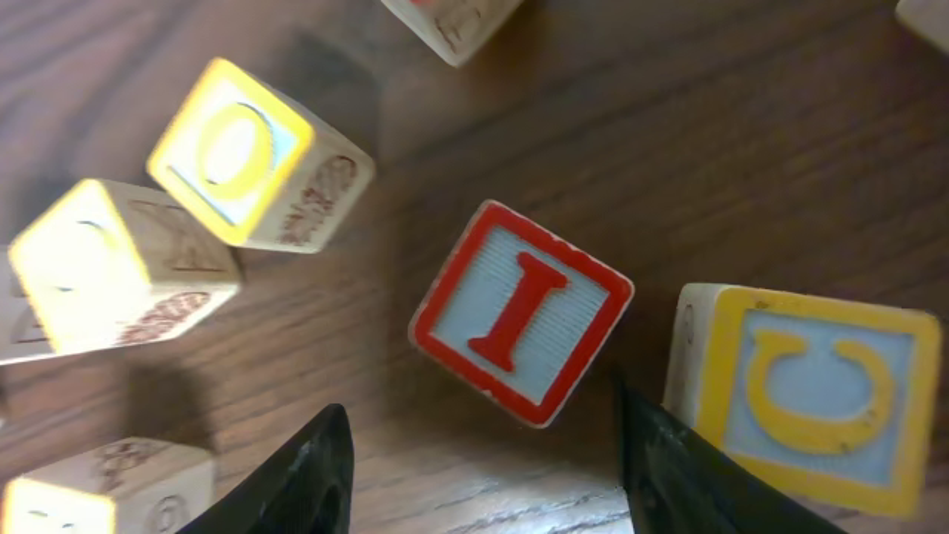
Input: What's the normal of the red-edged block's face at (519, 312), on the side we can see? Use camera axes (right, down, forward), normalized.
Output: (-0.22, -0.05, -0.97)
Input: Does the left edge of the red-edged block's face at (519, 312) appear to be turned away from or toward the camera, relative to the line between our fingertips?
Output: away from the camera
